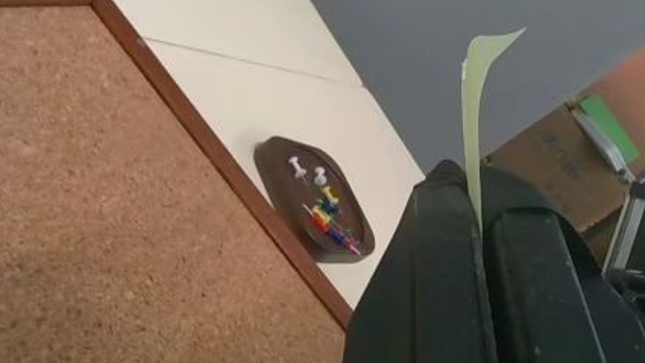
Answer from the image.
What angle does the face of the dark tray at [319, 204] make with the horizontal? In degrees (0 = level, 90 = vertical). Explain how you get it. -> Normal (right, down, forward): [0.75, -0.54, -0.37]
Up: [0.74, -0.55, -0.37]
Result: 1°
